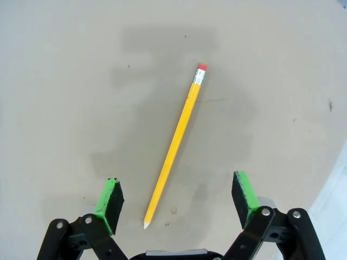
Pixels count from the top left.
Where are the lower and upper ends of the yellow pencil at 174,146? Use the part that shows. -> 144,228 and 203,63
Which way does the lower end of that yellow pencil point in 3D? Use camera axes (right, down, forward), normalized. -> x=-0.31, y=0.91, z=0.28
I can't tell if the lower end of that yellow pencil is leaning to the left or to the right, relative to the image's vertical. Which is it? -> to the left
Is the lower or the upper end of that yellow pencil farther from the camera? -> the lower end
